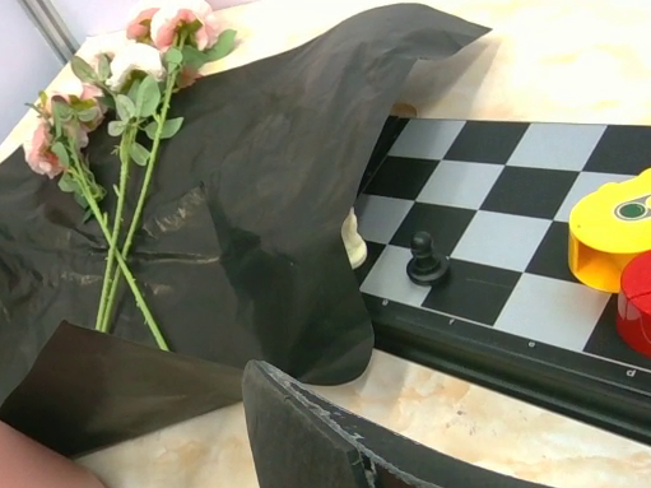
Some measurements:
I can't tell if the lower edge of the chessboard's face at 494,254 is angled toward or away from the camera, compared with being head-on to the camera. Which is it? toward
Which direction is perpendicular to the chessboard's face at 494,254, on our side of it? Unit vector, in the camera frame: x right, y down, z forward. (-0.26, -0.63, -0.73)
